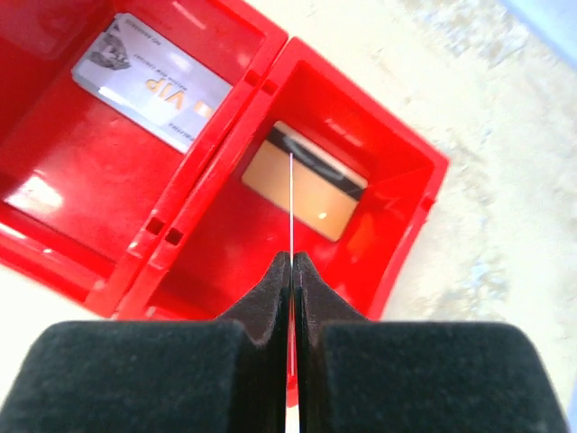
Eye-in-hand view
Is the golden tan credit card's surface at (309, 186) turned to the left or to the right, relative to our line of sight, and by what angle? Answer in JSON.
{"direction": "right", "degrees": 20}
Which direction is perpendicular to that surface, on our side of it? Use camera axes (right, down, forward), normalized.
[0.29, -0.05, -0.96]
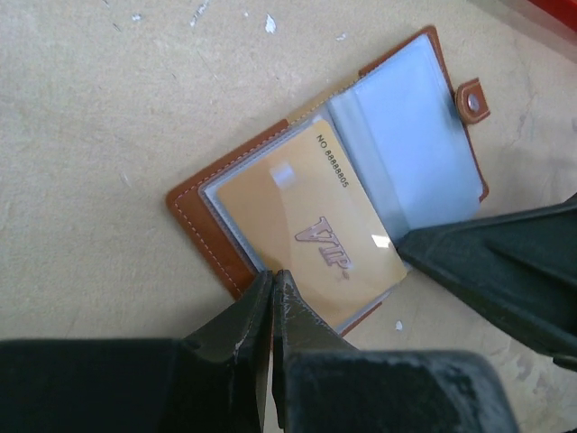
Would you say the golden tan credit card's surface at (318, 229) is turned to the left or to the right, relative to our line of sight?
Right.
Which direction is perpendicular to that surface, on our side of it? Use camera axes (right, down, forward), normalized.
[0.33, 0.17, -0.93]
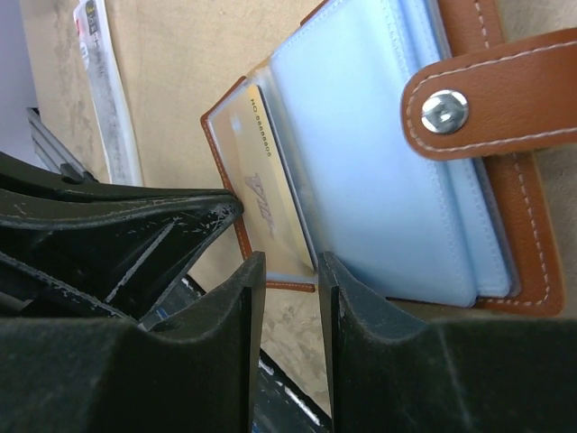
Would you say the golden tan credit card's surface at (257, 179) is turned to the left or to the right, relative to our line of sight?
Left.
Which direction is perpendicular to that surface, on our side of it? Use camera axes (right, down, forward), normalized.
[-0.80, 0.30, -0.52]
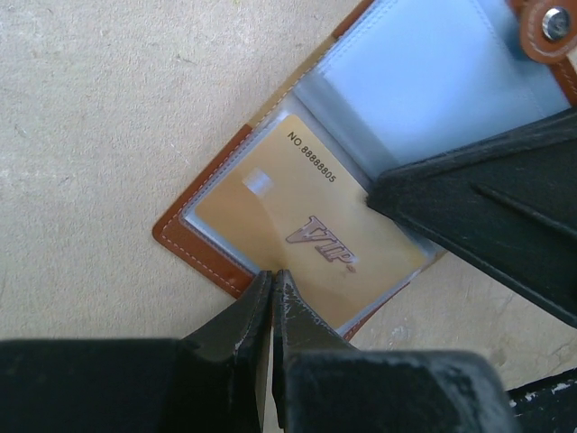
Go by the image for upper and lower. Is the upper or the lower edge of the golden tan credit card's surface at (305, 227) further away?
The lower edge.
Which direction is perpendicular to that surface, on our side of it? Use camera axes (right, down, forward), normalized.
[0.12, 0.30, -0.95]
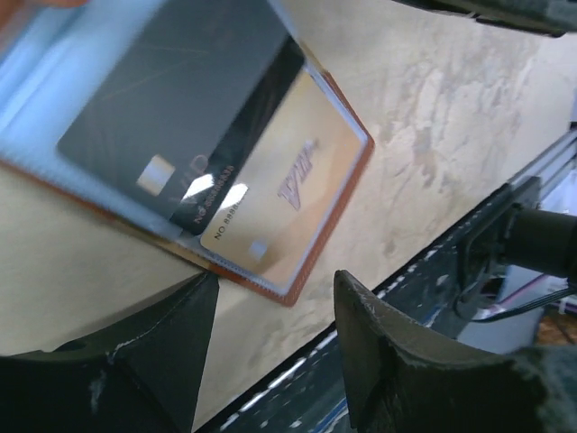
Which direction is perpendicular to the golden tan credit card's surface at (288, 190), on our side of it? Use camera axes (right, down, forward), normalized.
[0.67, 0.28, -0.69]
